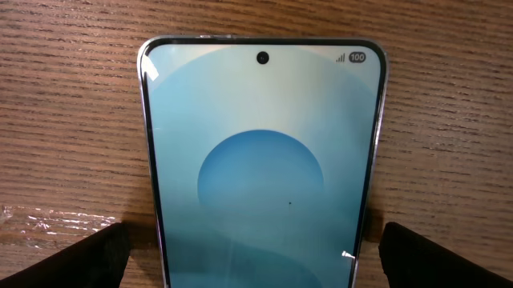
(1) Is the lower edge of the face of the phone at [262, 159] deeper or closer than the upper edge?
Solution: deeper
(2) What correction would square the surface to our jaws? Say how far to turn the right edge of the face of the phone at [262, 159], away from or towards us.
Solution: turn it towards us by 2°
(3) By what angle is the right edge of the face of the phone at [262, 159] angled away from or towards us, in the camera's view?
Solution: away from us by 3°
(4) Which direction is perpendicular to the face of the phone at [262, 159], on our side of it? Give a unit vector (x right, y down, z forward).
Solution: [0.03, 0.29, -0.96]
